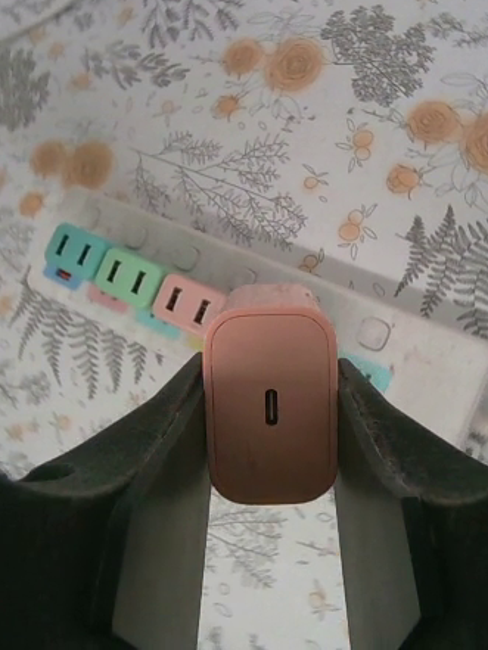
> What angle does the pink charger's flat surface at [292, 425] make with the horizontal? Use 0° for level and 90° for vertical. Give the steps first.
Normal (right, down, forward): (-0.06, 0.16, -0.98)
Up: (-0.41, -0.16, -0.90)
Result: 28°
